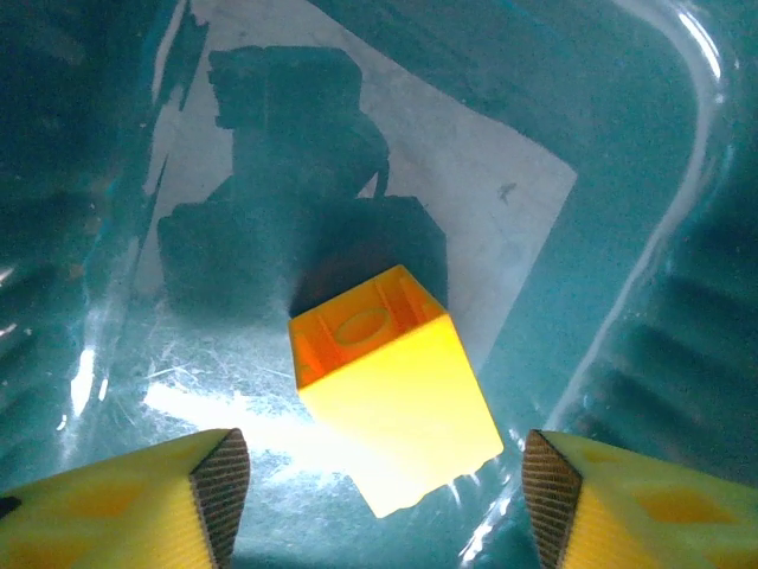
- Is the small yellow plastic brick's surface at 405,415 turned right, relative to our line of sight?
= Yep.
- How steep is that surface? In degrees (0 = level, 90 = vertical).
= 2°.
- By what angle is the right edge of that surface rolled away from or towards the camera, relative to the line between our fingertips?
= 12° away from the camera.
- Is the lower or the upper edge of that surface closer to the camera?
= The upper edge.
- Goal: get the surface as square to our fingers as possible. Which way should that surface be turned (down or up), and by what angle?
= Turn it 7° down.
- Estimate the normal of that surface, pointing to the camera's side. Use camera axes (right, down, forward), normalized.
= [0.18, 0.34, -0.92]
